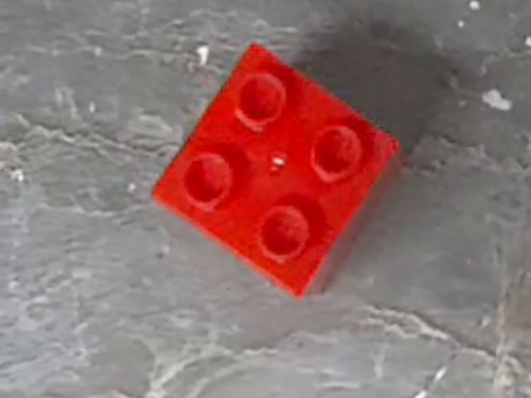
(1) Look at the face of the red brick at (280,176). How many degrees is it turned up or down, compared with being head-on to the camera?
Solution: Up by 7 degrees
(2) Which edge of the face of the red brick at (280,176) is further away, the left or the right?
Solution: The left edge
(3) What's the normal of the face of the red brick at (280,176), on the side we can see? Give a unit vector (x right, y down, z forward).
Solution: x=-0.18, y=-0.10, z=-0.98
